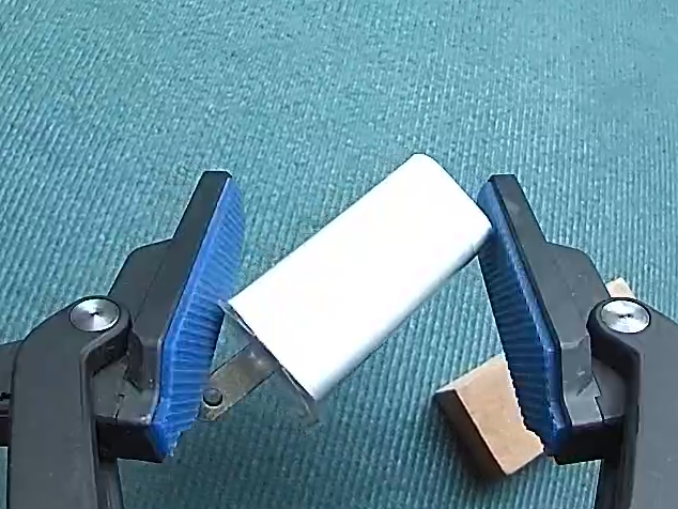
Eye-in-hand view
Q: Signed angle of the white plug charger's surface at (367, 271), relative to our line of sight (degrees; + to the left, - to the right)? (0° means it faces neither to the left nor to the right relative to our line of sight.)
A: -7
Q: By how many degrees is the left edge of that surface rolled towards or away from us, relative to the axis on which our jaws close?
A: 5° towards us.
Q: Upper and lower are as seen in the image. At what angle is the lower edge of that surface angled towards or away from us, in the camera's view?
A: 18° towards us.
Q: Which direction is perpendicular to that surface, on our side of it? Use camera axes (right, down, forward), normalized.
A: (0.08, -0.33, -0.94)
